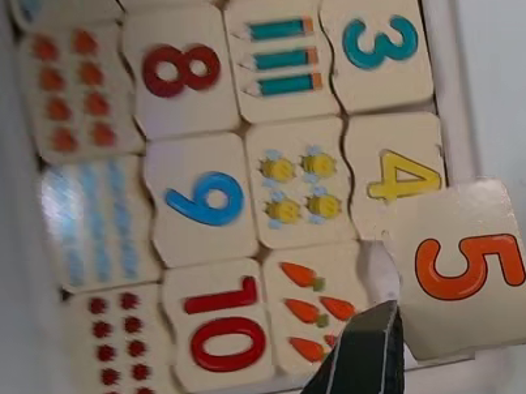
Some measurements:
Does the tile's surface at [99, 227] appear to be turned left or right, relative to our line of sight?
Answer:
Left
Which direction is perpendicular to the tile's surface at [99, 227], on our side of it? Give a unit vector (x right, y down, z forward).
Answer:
(-0.22, -0.10, -0.97)
